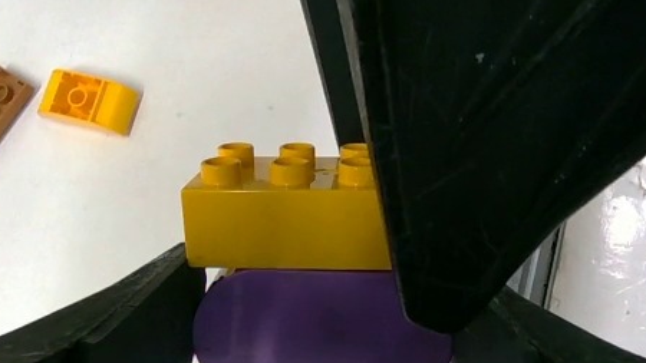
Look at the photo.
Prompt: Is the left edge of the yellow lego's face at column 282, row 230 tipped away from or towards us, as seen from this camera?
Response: Away

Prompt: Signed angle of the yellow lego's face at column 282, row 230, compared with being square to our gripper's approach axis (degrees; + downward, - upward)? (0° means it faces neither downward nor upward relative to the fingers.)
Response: -36

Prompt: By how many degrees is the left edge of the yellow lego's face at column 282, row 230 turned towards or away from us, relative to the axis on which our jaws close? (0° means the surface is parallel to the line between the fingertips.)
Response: Away by 1 degree

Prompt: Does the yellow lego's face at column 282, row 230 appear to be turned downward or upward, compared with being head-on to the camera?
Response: Down

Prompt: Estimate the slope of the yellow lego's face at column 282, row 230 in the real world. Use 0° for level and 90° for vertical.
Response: 27 degrees

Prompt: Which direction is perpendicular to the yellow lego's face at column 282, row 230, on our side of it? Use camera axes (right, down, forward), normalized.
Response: x=-0.07, y=0.22, z=-0.97

